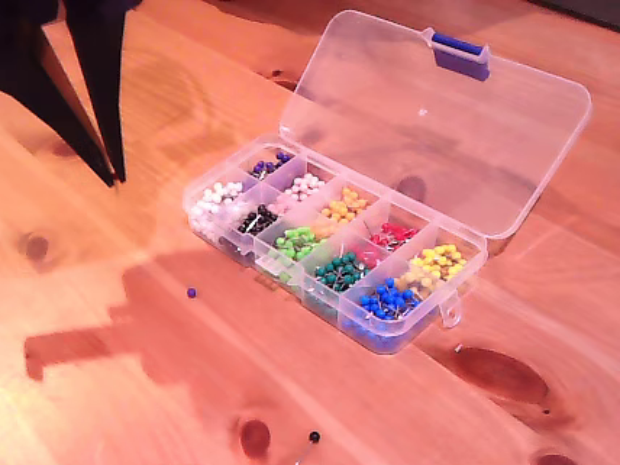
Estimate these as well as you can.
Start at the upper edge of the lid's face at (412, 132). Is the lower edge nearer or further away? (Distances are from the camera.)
Nearer.
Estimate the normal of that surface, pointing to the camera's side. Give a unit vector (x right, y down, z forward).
(-0.03, -0.72, -0.69)
